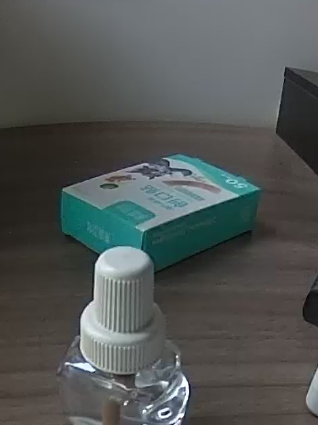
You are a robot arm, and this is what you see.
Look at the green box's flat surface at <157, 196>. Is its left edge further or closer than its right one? closer
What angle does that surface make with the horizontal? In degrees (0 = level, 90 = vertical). 1 degree
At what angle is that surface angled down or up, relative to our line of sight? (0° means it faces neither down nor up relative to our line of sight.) up by 64 degrees
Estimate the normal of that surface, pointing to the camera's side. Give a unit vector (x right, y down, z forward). (0.07, -0.88, -0.47)
